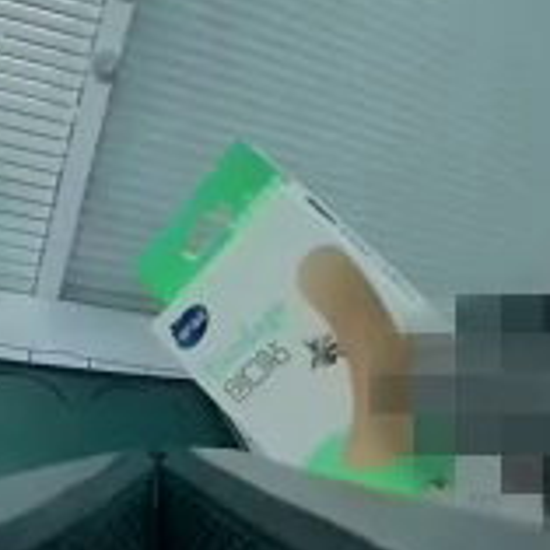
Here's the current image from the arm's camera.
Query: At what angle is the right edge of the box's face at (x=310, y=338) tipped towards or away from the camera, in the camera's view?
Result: 5° towards
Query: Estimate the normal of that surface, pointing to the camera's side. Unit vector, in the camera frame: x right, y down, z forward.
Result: [-0.15, 0.05, -0.99]
